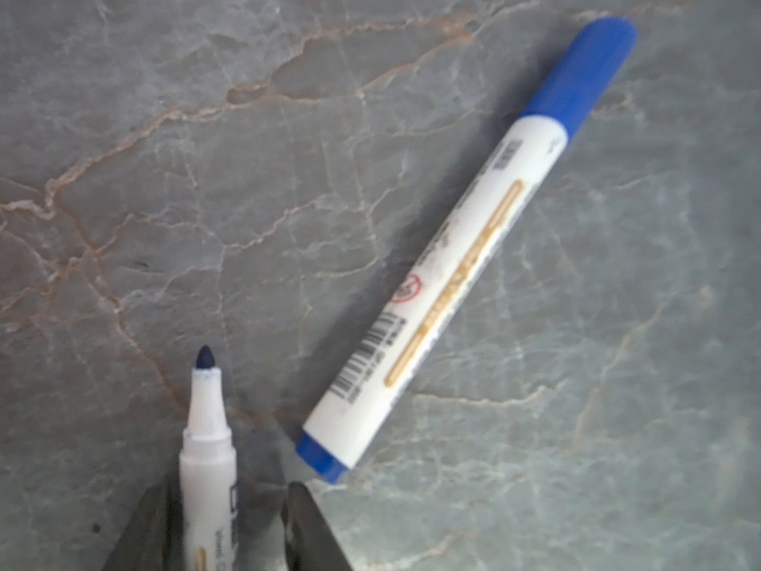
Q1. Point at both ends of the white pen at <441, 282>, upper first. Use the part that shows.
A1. <620, 18> and <313, 468>

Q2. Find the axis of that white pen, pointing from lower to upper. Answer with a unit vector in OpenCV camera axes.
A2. x=0.54, y=-0.78, z=0.33

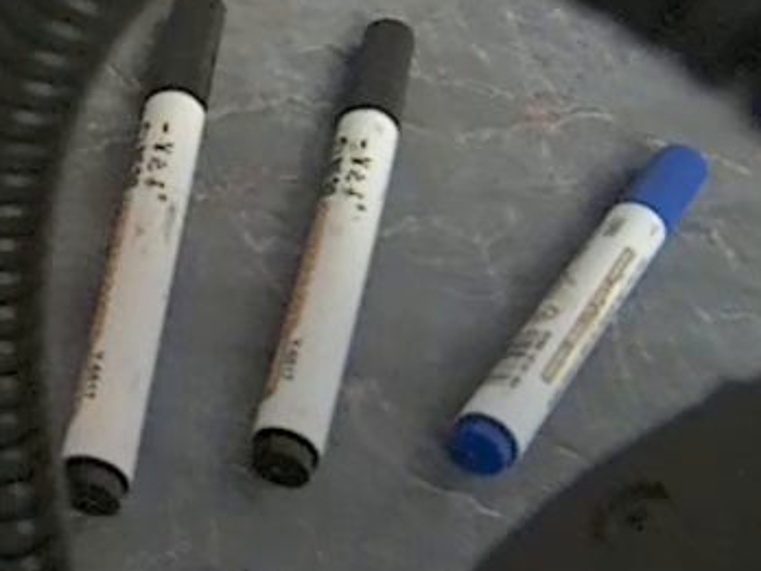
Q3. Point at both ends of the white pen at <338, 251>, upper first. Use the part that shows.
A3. <394, 19> and <280, 484>

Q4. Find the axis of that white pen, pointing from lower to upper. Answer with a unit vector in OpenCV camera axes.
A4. x=0.18, y=-0.73, z=0.65

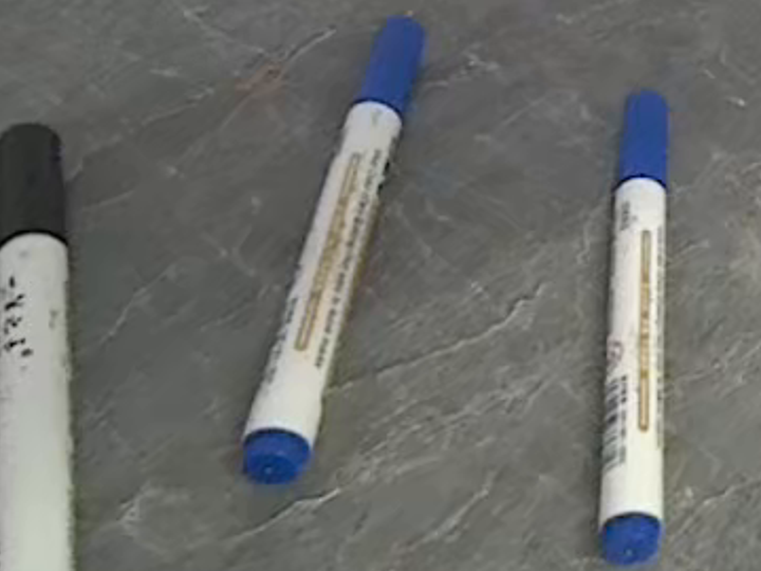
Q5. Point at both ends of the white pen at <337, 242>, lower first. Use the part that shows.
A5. <264, 483> and <406, 16>

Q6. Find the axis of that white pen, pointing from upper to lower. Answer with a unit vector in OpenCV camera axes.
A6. x=-0.19, y=0.77, z=-0.61

